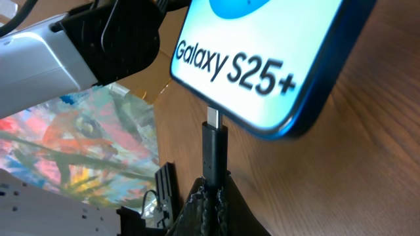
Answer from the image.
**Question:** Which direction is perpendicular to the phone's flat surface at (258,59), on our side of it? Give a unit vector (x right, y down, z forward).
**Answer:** [-0.74, -0.21, -0.63]

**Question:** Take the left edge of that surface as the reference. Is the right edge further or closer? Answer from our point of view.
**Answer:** Closer

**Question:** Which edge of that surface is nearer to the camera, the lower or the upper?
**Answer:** The lower edge

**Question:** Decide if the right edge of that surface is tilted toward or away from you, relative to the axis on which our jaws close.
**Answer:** Toward me

